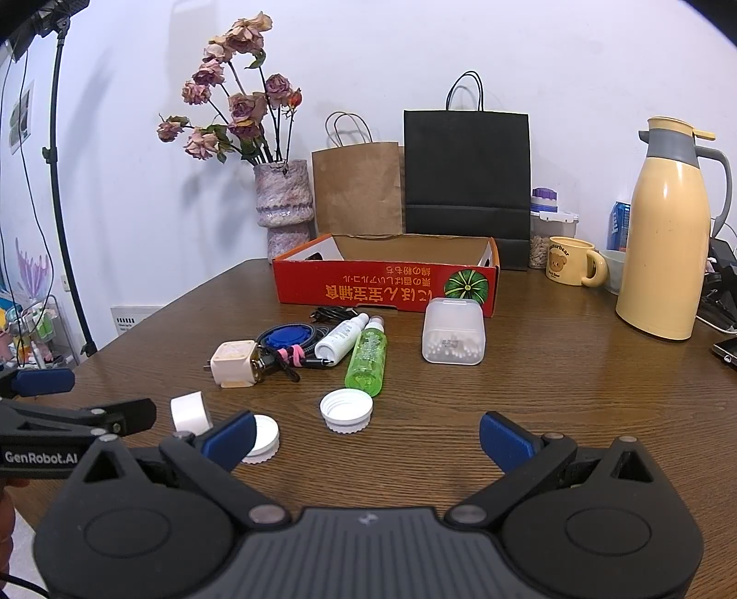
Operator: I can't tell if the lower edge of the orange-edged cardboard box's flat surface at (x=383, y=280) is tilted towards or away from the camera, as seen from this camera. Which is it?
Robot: Away
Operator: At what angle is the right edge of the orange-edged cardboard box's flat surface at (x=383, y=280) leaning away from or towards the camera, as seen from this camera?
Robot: Towards by 16°
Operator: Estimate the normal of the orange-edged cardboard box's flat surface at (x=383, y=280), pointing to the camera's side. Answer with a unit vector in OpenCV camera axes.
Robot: (-0.29, 0.39, -0.87)
